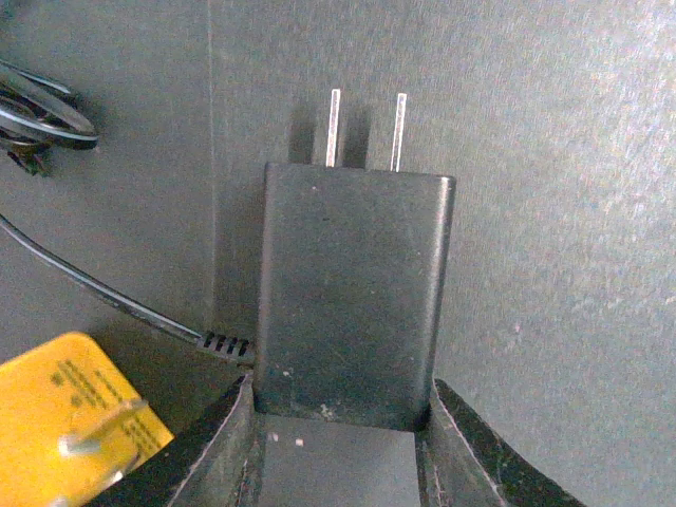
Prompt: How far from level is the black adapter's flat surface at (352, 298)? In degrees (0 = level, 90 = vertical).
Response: 3°

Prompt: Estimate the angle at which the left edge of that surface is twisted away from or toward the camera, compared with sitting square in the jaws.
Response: away by 3°

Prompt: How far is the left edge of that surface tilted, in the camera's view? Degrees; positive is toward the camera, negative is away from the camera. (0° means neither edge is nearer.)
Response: -2

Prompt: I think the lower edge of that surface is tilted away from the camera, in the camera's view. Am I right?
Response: yep

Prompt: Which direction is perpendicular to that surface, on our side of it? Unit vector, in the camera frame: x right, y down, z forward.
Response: (-0.07, 0.12, -0.99)

